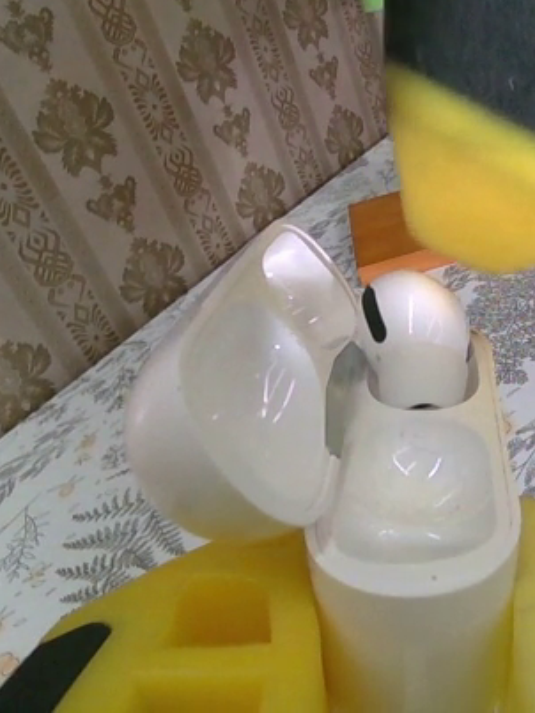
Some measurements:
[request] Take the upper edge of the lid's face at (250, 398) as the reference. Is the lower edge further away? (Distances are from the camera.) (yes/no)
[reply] No.
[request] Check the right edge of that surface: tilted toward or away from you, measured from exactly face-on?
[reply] Away.
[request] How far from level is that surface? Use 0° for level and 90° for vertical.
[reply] 64°.
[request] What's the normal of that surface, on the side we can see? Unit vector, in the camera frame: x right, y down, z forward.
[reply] [0.70, -0.57, -0.43]
